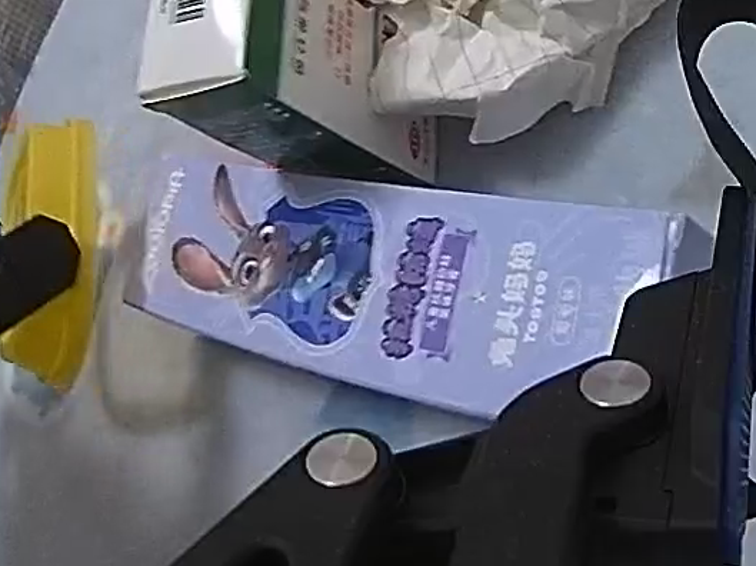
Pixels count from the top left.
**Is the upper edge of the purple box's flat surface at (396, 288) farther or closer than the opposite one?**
farther

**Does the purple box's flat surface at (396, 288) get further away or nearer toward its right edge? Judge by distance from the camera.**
nearer

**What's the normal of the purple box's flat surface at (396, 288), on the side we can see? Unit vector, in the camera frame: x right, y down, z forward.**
(-0.59, -0.27, -0.76)

